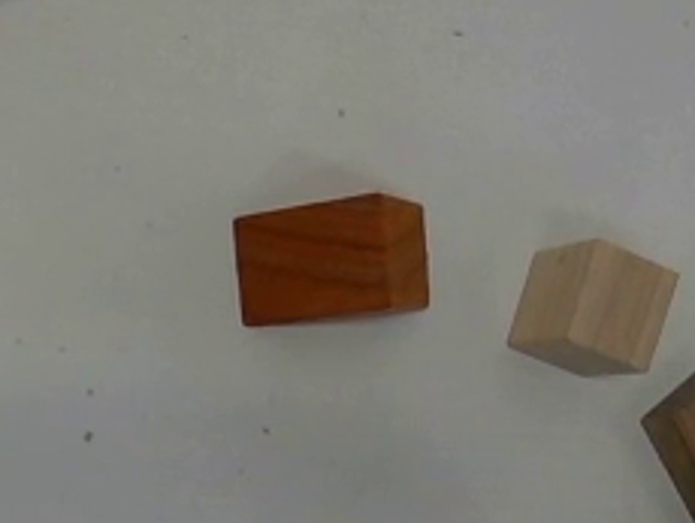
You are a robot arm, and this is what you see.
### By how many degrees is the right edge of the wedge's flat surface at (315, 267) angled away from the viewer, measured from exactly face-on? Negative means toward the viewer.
-19

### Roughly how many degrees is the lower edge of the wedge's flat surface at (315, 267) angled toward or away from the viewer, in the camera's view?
Toward the viewer by 1 deg.

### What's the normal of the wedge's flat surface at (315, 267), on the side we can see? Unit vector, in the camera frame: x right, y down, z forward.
(-0.30, -0.03, -0.95)

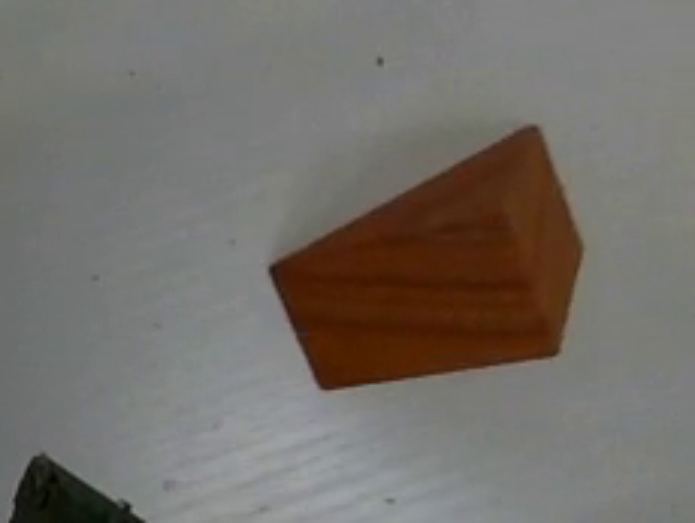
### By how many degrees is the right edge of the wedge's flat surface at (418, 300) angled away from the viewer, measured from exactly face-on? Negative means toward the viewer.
-10

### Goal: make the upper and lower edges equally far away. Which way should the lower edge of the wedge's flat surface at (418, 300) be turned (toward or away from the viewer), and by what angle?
Turn it toward the viewer by 28 deg.

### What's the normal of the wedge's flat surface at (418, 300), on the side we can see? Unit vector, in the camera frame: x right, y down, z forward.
(-0.19, 0.45, -0.87)

